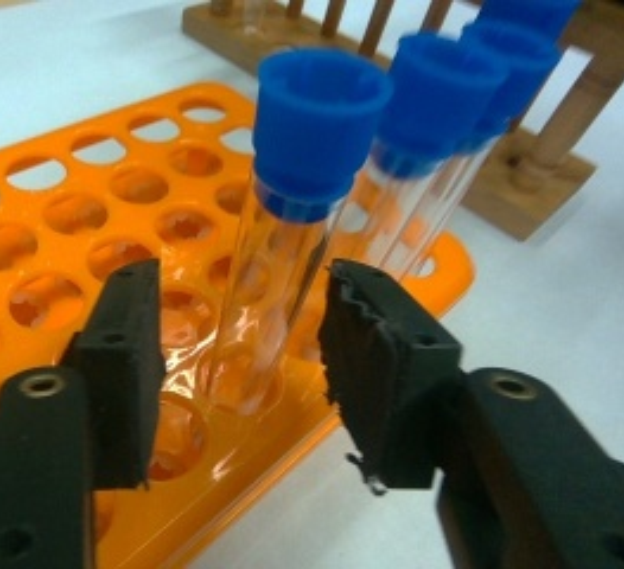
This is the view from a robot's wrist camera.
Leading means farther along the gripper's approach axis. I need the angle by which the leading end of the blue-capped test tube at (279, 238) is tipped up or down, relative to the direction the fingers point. 55° down
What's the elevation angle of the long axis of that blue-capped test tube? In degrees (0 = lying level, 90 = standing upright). 87°
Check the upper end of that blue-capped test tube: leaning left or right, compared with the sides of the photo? Right
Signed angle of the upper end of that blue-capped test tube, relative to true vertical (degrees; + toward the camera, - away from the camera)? 3
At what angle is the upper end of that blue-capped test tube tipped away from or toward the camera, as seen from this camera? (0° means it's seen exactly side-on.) 53° toward
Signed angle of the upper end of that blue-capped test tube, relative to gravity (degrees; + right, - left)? 0
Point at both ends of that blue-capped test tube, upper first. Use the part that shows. (335, 50) and (228, 409)
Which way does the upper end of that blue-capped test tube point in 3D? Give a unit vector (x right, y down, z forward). x=0.24, y=-0.61, z=-0.76
